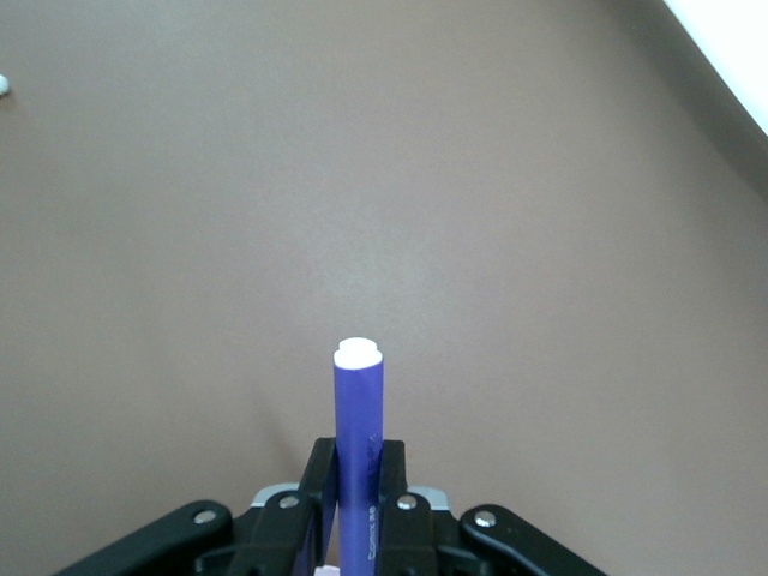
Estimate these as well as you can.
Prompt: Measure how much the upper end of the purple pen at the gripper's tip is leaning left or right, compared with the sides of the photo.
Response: 1 deg right

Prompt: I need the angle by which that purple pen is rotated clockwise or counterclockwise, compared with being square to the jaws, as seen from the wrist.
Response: 3 deg clockwise

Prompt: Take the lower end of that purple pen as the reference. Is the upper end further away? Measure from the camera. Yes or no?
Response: No

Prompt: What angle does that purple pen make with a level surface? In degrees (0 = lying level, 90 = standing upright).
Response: 26 deg

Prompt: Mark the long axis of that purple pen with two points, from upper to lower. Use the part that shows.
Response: (361, 337) and (357, 575)

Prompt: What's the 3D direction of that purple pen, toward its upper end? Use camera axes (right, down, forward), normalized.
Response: (0.03, -0.96, -0.26)

